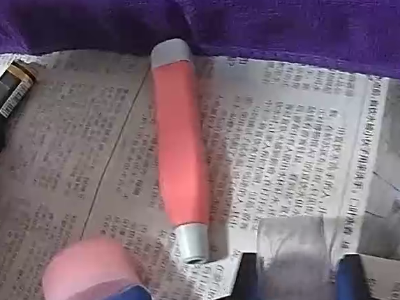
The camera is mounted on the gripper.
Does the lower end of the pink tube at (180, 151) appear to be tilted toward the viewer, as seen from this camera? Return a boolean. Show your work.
Ends: lower (195, 263); upper (172, 39)
Axis, upper to lower (right, down, forward): (0.11, 0.89, -0.45)
Result: True
